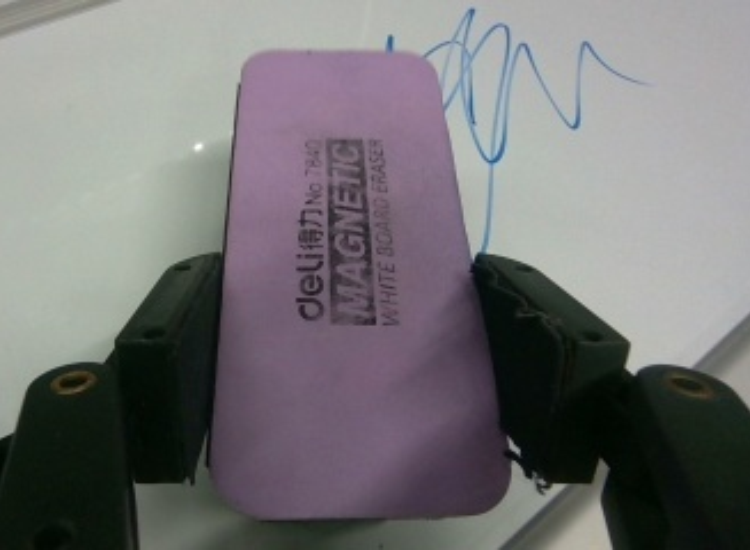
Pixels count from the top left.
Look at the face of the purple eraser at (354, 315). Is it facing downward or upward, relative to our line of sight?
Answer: up
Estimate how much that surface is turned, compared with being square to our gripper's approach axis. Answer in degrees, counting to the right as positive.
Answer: 2
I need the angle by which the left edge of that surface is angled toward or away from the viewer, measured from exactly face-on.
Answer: 8° toward
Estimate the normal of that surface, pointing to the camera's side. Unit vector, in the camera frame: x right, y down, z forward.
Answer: x=0.16, y=-0.41, z=-0.90
